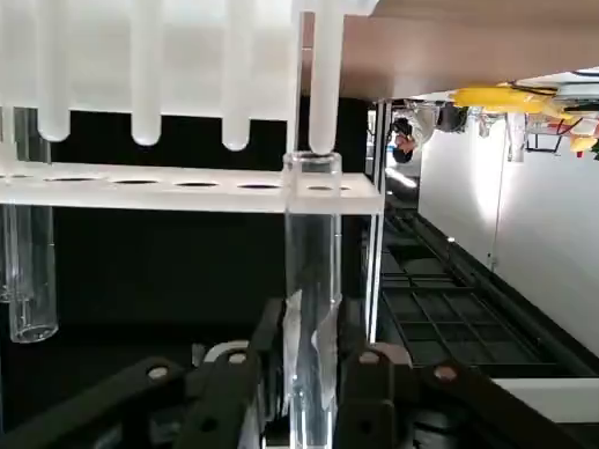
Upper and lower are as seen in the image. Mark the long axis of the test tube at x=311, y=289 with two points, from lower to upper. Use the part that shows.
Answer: x=309, y=447 and x=313, y=152
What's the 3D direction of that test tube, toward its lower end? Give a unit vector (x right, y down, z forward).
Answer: [-0.01, 0.99, 0.16]
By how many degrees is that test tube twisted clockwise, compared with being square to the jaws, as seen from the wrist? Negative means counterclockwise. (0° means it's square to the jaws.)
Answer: 1
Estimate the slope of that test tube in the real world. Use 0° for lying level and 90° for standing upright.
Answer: 86°
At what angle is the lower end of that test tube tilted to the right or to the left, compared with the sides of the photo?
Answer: to the left by 1°
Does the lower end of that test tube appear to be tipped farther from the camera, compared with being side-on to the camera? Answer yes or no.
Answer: yes
